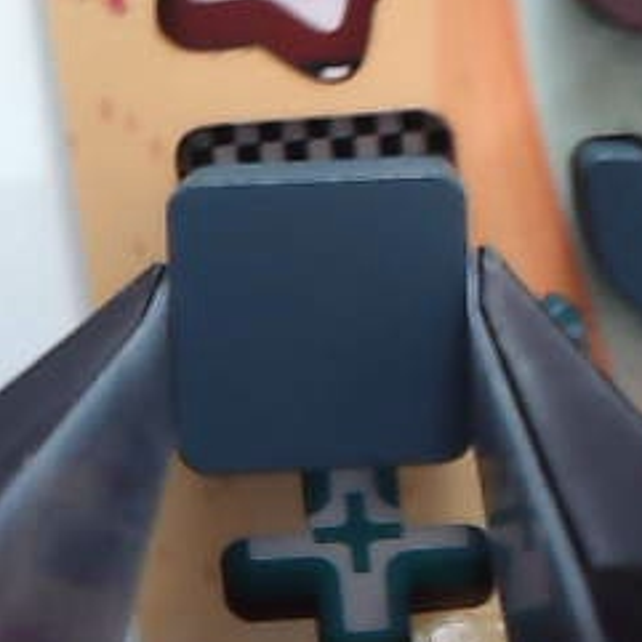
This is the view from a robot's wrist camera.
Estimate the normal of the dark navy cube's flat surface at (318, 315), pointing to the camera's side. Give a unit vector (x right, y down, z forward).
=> x=-0.04, y=0.28, z=-0.96
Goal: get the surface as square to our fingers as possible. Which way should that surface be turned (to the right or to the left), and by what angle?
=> Turn it 1° to the right
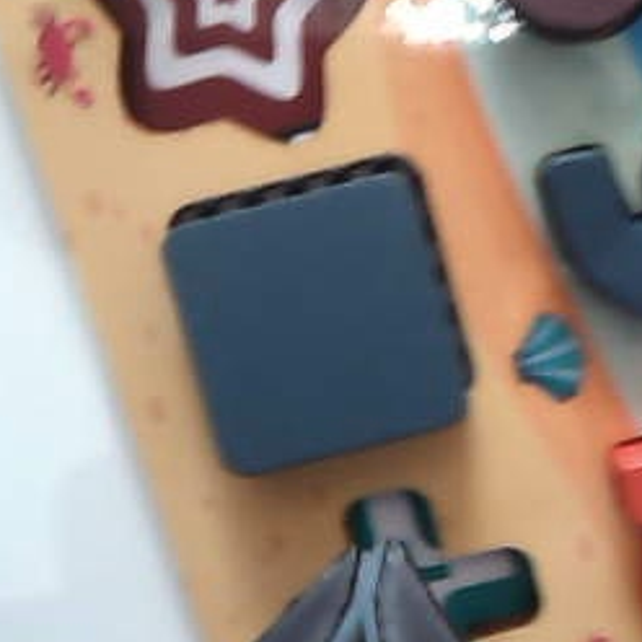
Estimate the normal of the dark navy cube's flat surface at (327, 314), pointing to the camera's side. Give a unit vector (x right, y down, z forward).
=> x=-0.06, y=0.17, z=-0.98
